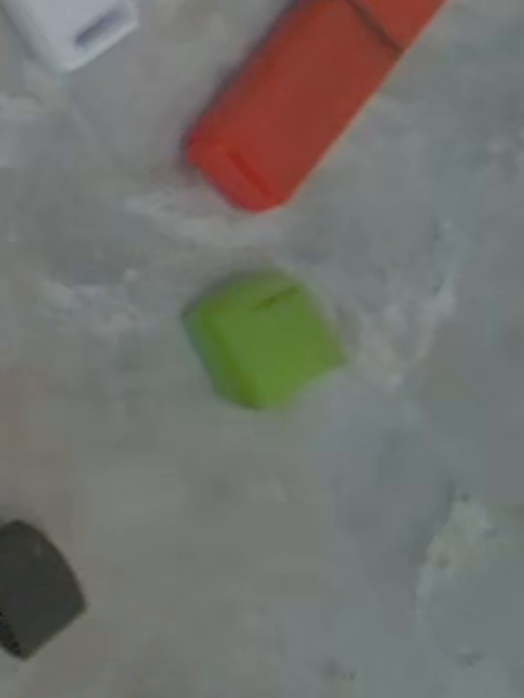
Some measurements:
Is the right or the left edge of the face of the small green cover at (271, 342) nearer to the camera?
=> The left edge.
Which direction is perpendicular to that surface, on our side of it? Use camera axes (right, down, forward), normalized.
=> x=0.73, y=0.08, z=-0.68
